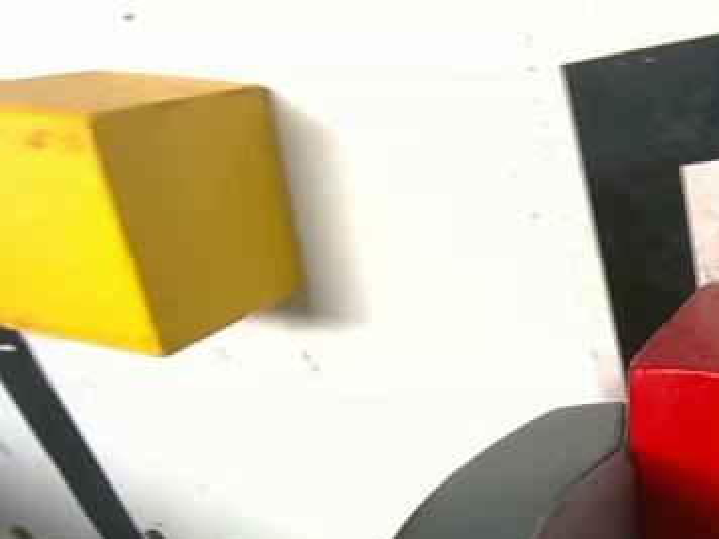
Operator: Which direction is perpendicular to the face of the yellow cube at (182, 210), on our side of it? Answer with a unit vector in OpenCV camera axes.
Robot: (0.81, 0.07, -0.58)
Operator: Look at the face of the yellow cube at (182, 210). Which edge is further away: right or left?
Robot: the right edge
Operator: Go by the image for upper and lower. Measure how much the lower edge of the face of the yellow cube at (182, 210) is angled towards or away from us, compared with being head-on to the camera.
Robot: away from us by 2 degrees
